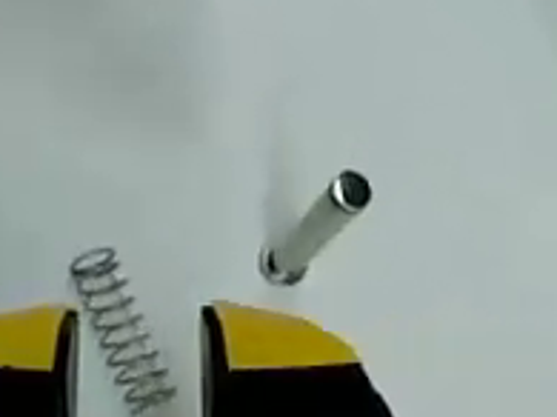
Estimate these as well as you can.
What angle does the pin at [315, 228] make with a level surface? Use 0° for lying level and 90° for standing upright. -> 88°.
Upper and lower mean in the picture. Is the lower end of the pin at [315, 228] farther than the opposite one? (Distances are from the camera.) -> Yes.
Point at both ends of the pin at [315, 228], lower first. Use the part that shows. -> [265, 279] and [364, 176]
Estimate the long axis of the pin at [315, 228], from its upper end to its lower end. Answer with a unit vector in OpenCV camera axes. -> [-0.31, 0.40, 0.86]
